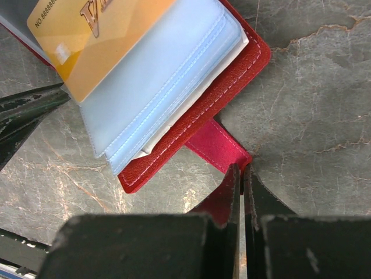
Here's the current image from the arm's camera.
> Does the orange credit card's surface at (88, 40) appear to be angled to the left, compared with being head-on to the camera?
yes
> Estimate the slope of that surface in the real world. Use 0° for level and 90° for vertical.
11 degrees
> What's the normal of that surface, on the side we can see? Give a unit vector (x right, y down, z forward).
(-0.52, 0.20, -0.83)
